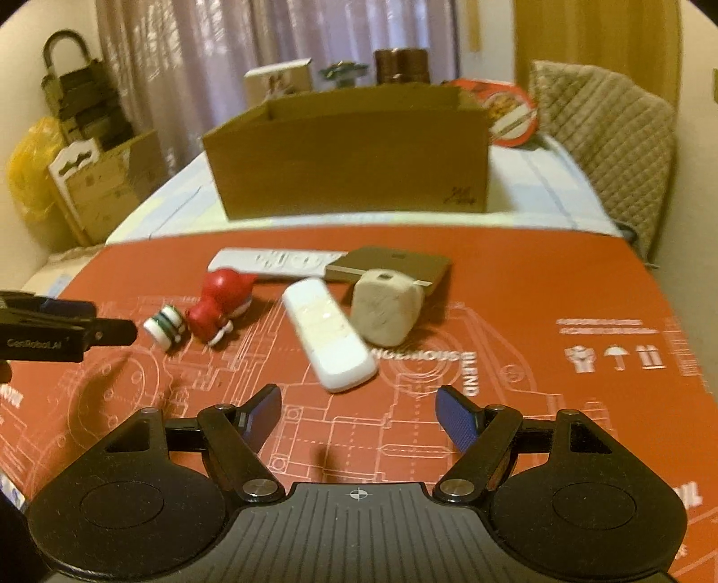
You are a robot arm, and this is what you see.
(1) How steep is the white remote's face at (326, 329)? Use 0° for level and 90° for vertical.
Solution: 1 deg.
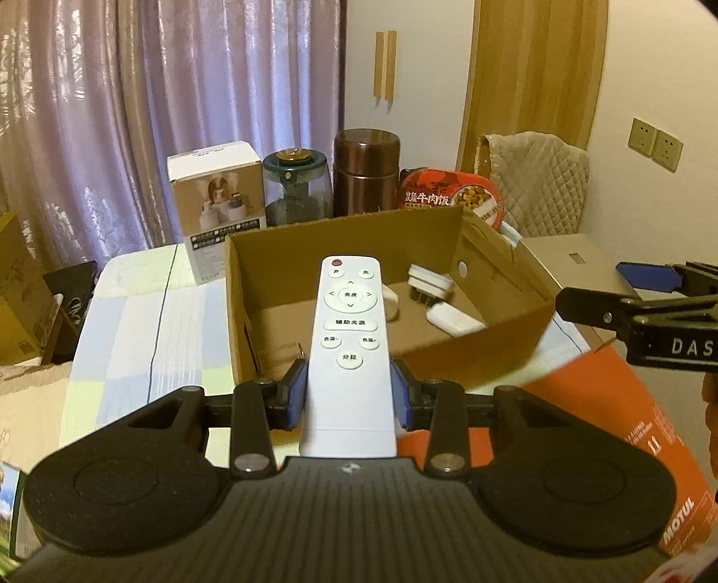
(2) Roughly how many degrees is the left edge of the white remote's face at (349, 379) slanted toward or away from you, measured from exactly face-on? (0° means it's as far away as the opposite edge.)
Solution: 2 deg toward.
